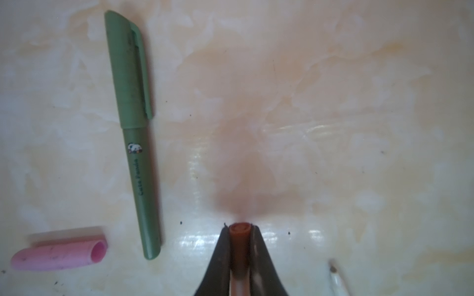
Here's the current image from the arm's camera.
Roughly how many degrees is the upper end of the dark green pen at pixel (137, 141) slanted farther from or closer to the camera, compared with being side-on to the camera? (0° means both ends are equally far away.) Closer by 8 degrees
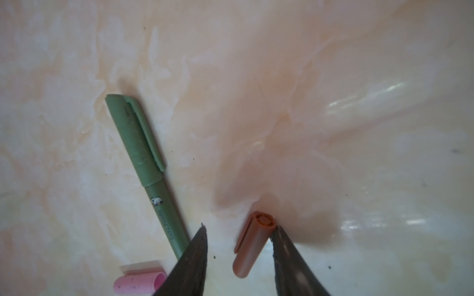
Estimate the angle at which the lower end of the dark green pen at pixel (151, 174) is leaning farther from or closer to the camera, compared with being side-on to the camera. Farther by 8 degrees
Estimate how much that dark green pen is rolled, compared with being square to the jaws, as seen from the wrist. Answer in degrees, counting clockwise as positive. -20
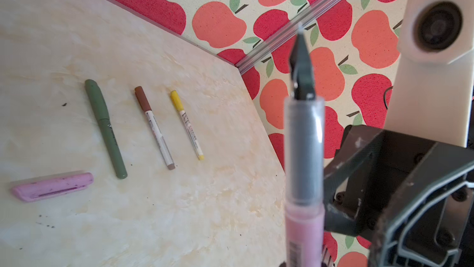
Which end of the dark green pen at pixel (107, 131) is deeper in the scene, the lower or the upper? Upper
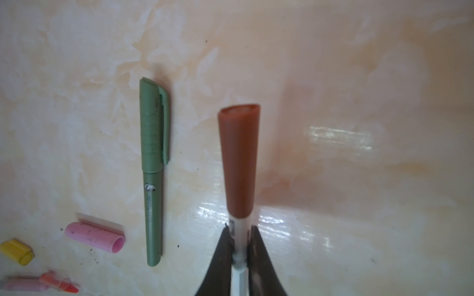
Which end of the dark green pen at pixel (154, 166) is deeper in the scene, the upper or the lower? Lower
